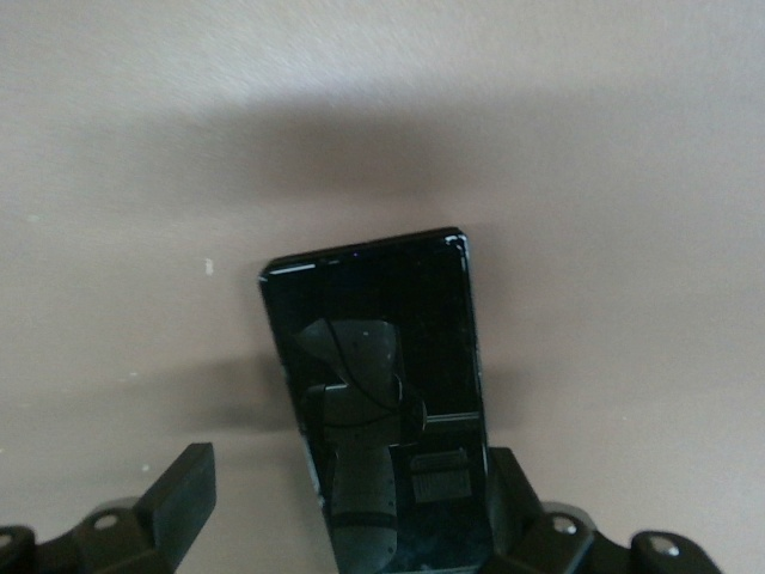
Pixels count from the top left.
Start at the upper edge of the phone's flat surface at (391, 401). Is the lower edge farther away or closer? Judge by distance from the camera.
Farther away
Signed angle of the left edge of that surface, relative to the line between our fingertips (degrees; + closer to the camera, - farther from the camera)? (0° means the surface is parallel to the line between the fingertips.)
3
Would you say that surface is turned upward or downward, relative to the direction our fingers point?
Downward
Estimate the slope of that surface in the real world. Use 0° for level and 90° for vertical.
2 deg
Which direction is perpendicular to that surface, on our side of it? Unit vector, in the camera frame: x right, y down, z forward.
(0.05, 0.32, -0.95)
